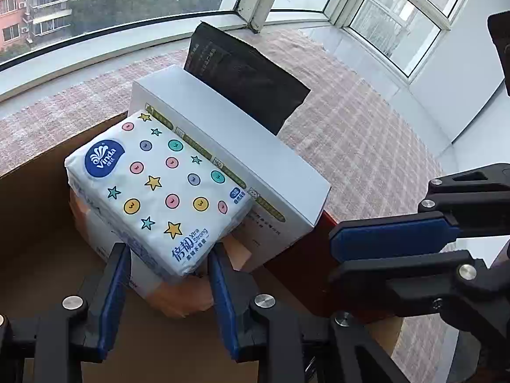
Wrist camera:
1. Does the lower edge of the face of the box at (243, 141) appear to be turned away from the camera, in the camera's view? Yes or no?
No.
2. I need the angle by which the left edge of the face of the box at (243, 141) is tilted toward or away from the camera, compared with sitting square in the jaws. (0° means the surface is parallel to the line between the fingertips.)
Toward by 9°.
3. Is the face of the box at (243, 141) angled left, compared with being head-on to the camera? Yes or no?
No.
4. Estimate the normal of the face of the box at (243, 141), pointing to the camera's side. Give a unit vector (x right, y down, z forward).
[0.42, -0.53, -0.74]
